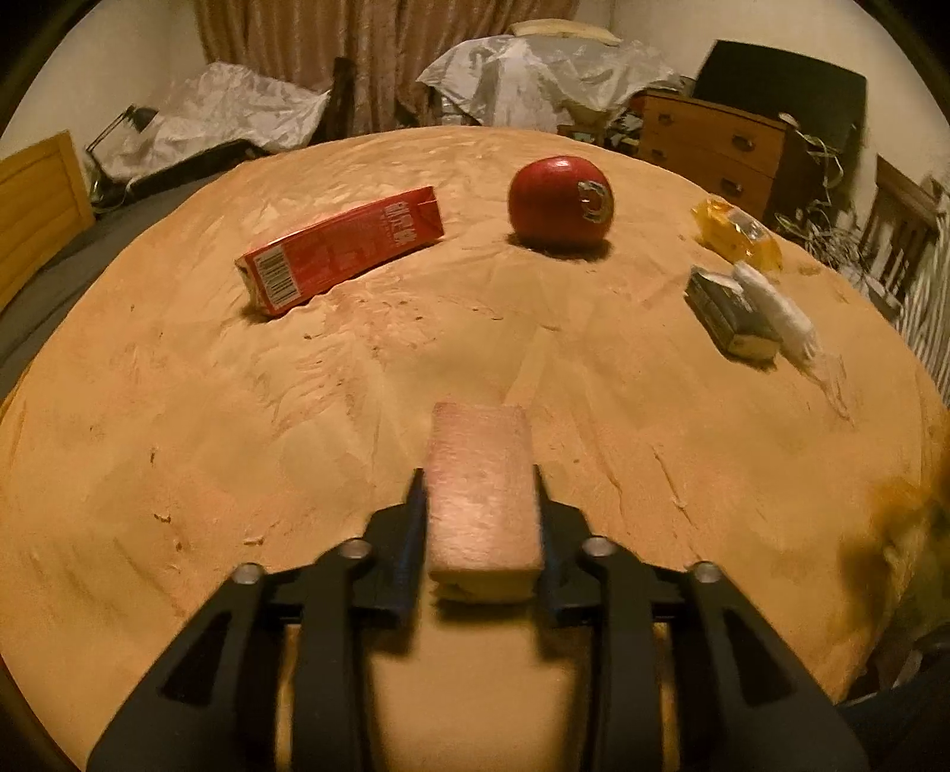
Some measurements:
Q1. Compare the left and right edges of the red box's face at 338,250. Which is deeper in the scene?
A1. right

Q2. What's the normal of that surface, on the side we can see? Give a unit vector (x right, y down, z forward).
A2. x=0.67, y=0.29, z=-0.68

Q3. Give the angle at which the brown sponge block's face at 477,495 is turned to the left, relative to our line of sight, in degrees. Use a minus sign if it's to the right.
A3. 3

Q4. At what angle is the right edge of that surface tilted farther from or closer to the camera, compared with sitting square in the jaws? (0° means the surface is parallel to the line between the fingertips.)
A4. 3 degrees closer

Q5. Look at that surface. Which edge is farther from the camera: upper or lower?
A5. upper

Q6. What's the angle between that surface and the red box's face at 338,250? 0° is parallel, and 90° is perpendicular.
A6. 77 degrees

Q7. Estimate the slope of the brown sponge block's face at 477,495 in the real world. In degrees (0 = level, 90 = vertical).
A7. 6 degrees

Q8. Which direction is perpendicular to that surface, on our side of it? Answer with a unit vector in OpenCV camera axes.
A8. x=-0.05, y=-0.73, z=-0.68

